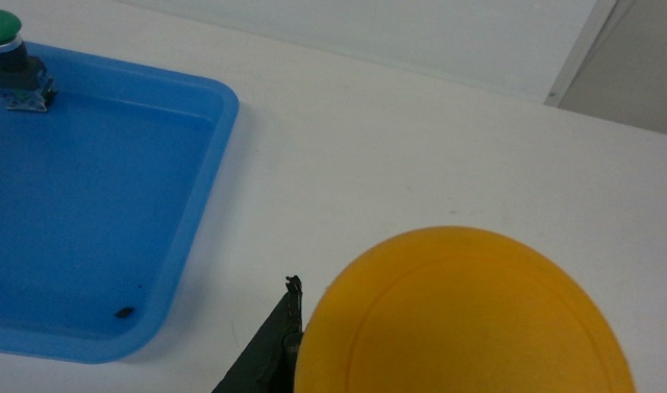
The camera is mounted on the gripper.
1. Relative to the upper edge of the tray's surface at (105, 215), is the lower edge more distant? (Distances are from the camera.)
no
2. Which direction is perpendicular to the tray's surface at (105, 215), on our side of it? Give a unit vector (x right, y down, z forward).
[0.16, -0.60, -0.78]
